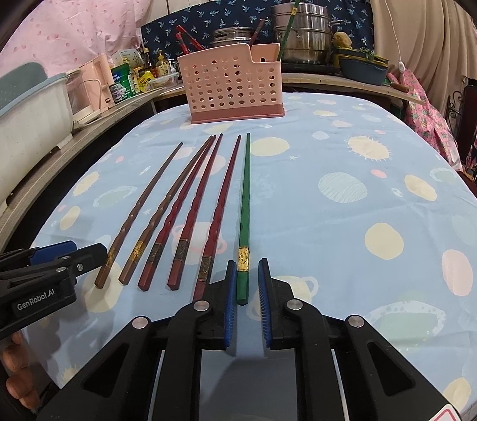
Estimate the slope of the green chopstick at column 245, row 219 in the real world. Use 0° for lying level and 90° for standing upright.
0°

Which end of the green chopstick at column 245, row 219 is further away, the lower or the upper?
the upper end

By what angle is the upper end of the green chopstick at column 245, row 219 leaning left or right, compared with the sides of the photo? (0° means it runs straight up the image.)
2° right

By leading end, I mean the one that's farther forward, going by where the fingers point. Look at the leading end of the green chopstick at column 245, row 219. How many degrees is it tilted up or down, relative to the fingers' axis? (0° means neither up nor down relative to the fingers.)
31° up

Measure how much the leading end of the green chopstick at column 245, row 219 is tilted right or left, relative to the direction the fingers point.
1° right

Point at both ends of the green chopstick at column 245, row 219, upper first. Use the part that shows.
column 248, row 132 and column 242, row 305

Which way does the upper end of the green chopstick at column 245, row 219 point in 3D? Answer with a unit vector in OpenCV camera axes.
x=0.05, y=-0.70, z=0.72

